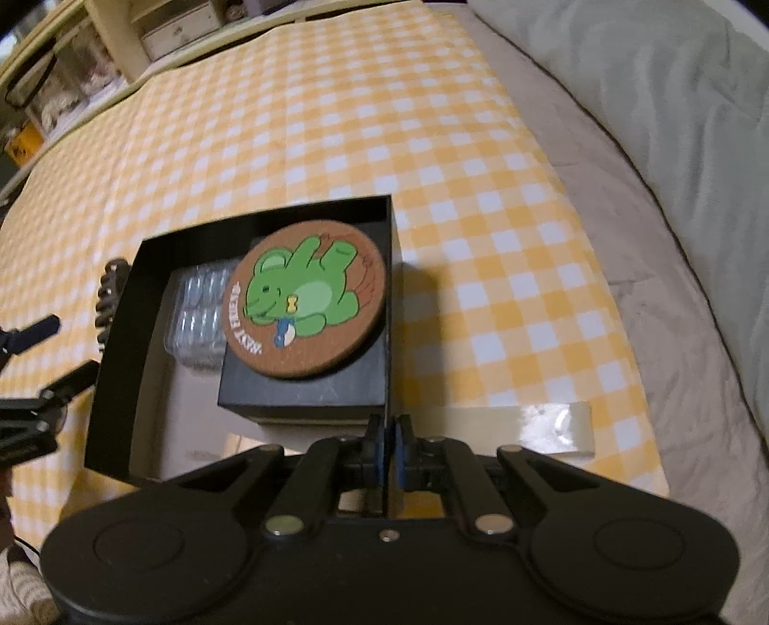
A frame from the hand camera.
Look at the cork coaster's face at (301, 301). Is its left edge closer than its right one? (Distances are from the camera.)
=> no
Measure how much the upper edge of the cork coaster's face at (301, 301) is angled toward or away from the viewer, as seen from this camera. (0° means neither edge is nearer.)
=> away by 31 degrees
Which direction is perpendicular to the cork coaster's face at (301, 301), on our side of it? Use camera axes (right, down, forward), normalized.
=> [-0.16, -0.45, -0.88]
